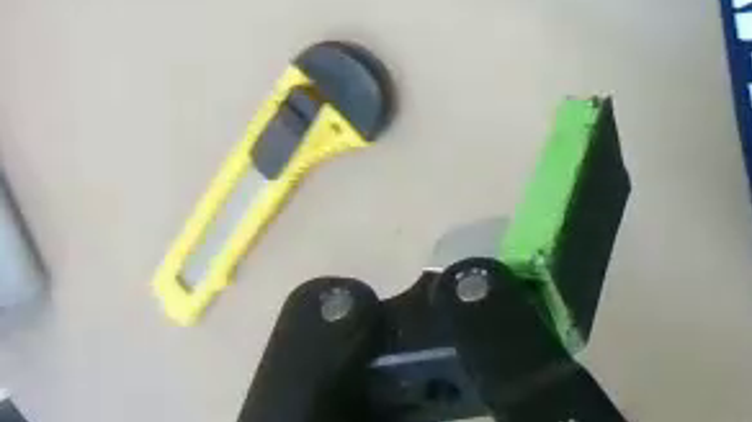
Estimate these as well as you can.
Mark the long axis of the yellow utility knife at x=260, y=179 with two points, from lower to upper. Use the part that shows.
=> x=160, y=308 and x=366, y=51
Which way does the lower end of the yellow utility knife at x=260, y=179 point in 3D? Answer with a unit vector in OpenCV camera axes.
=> [-0.55, 0.57, 0.61]
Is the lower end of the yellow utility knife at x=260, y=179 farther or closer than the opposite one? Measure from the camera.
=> farther
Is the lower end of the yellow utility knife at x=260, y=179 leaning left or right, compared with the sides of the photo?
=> left
